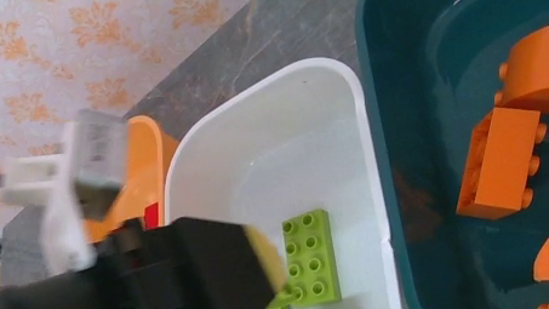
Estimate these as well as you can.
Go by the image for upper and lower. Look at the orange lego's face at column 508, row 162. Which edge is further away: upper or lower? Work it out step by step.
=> Normal (right, down, forward): x=-0.26, y=-0.30, z=-0.92
Result: upper
